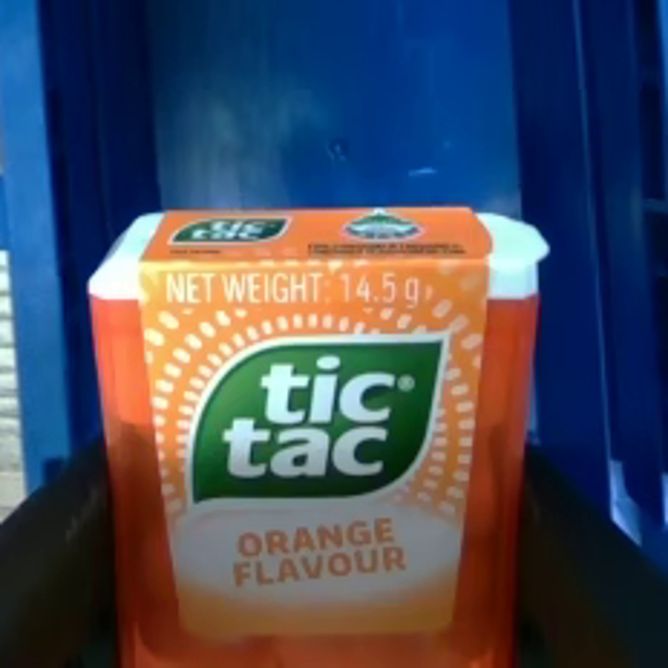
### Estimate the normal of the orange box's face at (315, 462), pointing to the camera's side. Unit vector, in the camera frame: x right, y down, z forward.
(0.01, 0.39, -0.92)

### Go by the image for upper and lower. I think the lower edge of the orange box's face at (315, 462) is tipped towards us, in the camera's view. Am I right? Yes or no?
no

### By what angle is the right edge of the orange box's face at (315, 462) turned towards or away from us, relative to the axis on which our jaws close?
away by 2 deg

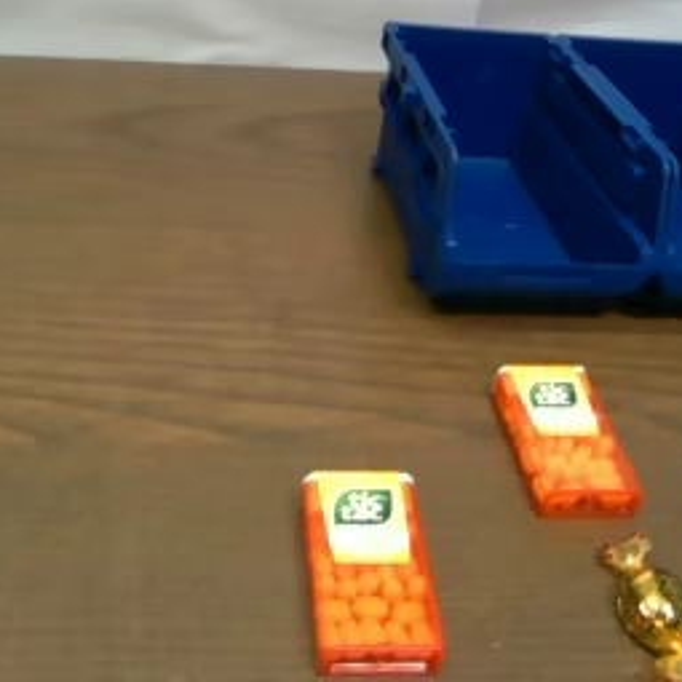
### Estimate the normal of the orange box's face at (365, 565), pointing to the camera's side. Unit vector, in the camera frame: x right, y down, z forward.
(0.11, -0.68, -0.72)

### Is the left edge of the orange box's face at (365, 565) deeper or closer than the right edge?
closer

